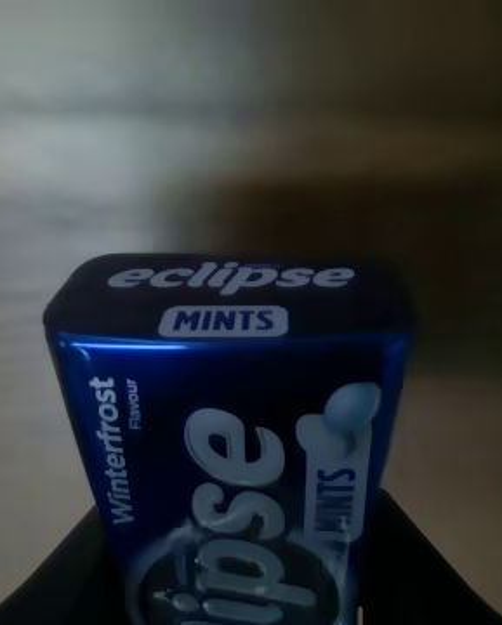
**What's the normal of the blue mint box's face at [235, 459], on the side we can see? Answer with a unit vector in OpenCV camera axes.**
[-0.02, 0.44, -0.90]

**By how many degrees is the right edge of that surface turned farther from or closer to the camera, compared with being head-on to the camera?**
closer by 3°

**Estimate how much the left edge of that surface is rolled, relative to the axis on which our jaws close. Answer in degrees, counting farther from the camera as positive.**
-1

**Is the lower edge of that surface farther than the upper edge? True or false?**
true

